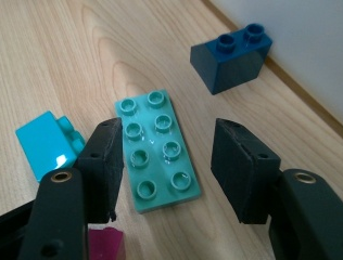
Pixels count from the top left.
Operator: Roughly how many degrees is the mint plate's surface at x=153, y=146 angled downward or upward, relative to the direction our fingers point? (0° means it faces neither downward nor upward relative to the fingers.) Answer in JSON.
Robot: {"direction": "up", "degrees": 44}
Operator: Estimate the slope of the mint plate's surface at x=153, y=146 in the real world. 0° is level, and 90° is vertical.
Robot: 1 deg
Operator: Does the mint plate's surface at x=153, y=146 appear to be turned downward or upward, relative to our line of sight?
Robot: Up
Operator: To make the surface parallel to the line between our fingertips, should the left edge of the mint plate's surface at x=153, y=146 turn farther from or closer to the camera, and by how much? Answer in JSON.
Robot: {"turn": "closer", "degrees": 6}
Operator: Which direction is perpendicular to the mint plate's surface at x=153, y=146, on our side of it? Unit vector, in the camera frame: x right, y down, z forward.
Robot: (-0.02, -0.45, -0.90)
